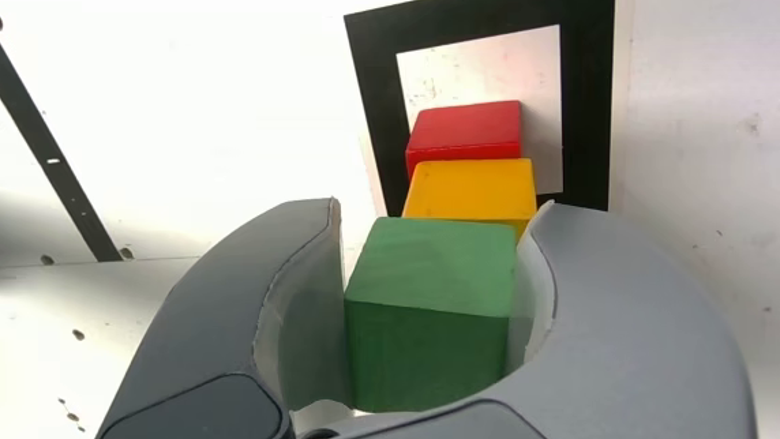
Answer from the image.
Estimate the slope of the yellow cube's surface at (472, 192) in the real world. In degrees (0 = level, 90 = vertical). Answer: 88 degrees.
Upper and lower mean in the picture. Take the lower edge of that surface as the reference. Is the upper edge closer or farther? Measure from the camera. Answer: Farther.
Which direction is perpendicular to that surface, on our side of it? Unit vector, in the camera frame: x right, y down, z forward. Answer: [-0.15, -0.83, -0.54]
